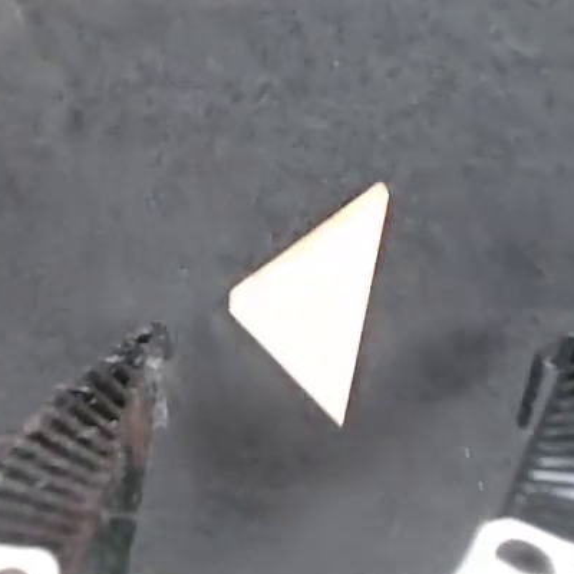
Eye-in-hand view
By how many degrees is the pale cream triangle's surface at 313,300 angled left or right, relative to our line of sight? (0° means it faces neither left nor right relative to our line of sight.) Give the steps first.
Normal (right, down, forward): [0.07, 0.54, -0.84]
Result: 7 deg right
